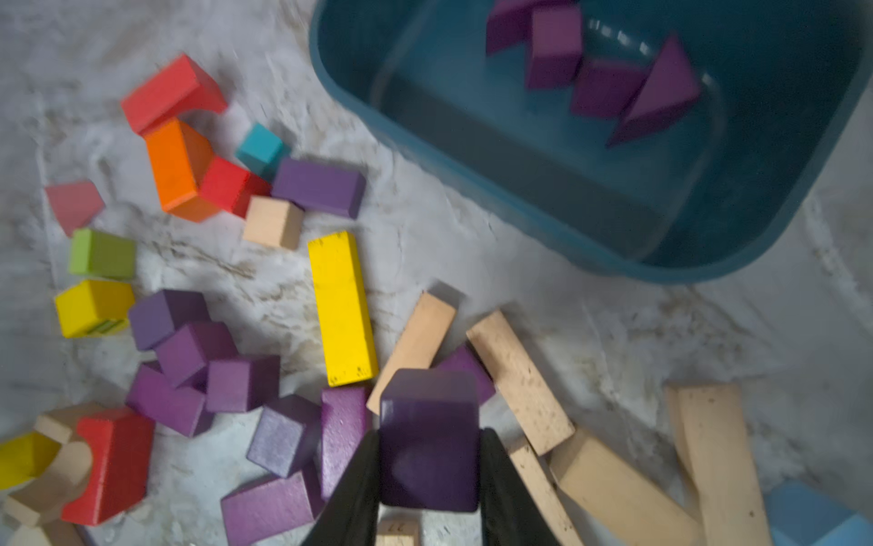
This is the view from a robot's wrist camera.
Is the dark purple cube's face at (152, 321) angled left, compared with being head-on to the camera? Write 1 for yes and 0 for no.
1
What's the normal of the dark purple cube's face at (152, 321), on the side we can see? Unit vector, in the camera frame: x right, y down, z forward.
x=-0.11, y=-0.14, z=-0.98
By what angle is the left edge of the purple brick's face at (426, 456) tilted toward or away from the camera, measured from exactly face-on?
4° away.
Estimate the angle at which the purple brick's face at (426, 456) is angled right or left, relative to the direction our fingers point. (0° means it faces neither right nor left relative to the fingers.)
4° left.
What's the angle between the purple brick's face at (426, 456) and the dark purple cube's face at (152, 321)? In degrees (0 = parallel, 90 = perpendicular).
4°.
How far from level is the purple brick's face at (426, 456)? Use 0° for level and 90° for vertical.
5°.
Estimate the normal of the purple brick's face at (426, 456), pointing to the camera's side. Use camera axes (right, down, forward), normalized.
x=-0.04, y=-0.12, z=-0.99
